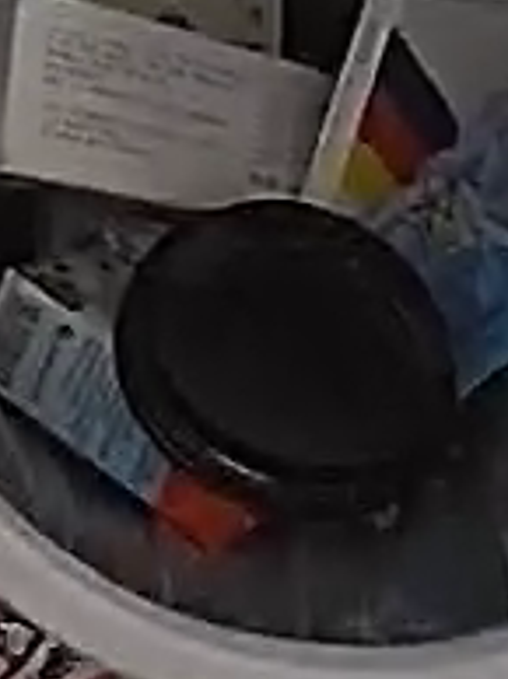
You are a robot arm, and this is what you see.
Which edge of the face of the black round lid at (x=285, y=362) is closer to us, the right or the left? left
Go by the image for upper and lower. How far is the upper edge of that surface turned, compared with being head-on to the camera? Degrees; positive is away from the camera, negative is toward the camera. 22
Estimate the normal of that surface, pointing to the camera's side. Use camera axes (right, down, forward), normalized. x=0.34, y=-0.35, z=-0.87
